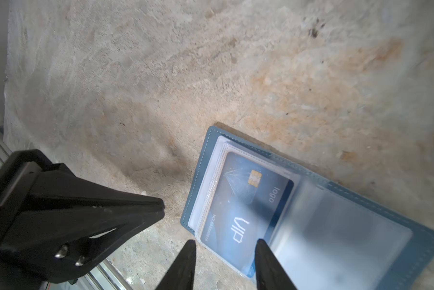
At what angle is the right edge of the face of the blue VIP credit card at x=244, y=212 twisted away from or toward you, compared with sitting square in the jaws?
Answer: Toward by 26 degrees
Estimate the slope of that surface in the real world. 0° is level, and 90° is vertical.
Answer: 1 degree
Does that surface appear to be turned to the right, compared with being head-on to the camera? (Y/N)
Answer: N
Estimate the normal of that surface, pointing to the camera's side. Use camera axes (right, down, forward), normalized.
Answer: x=-0.45, y=0.04, z=-0.89
